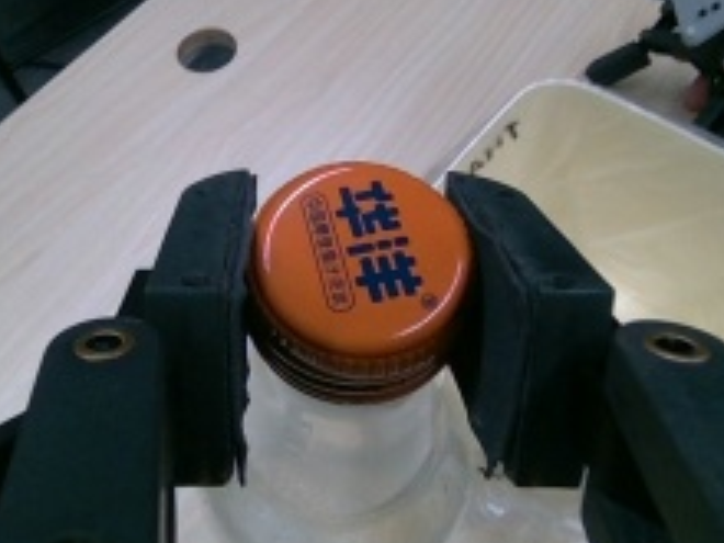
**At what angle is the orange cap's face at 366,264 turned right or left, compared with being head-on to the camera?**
Right by 5°.

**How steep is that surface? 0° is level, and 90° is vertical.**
5°.

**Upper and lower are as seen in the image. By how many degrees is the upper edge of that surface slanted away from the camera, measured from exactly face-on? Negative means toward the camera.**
29

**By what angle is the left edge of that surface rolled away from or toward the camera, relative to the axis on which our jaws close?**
Away by 1°.

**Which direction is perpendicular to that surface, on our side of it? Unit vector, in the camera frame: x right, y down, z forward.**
[0.08, -0.48, -0.87]

